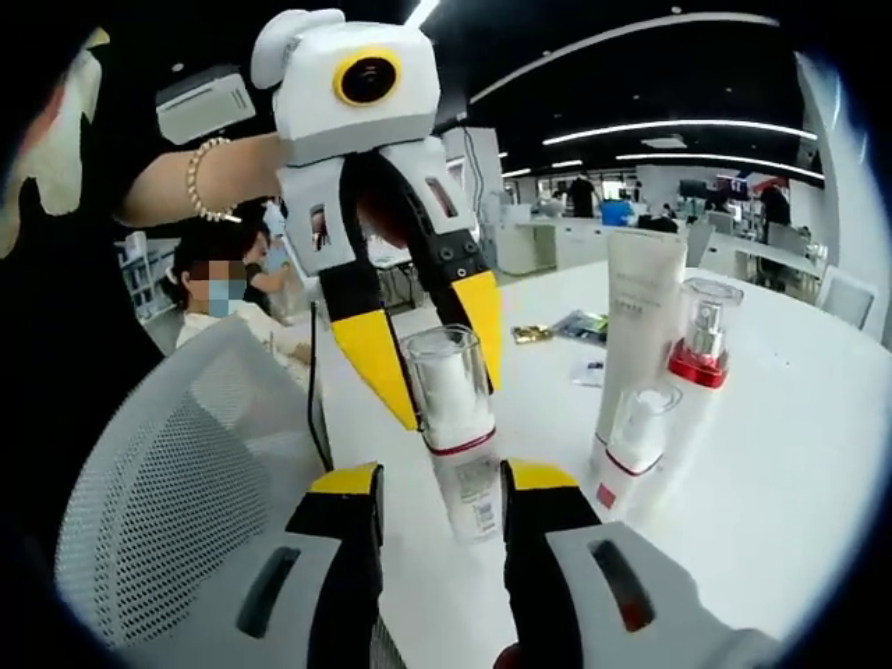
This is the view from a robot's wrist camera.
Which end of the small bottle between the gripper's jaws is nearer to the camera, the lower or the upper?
Upper

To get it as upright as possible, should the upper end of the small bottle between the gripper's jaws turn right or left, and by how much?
Turn it 2 degrees right

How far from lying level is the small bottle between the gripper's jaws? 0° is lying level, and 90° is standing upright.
80 degrees

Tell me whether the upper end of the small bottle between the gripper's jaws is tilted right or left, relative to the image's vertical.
Left

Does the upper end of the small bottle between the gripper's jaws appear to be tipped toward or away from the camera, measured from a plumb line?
Away

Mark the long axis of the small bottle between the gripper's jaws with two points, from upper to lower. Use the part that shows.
column 437, row 327 and column 480, row 540

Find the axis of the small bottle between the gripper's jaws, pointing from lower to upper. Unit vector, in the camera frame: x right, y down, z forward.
(-0.19, -0.96, -0.23)

